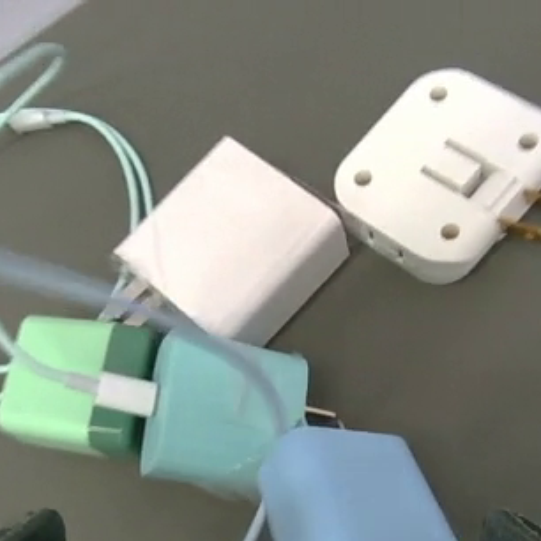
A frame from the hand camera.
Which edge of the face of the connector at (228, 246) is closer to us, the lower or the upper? The lower edge.
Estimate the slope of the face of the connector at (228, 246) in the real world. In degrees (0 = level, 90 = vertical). 2 deg.
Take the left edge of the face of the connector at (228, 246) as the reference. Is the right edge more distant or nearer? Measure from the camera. Nearer.
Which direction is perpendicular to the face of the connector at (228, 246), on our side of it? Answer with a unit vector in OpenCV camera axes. [-0.20, -0.47, -0.86]
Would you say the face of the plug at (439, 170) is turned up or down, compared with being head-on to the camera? Up.
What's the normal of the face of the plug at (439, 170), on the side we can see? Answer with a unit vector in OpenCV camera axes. [-0.22, -0.47, -0.86]
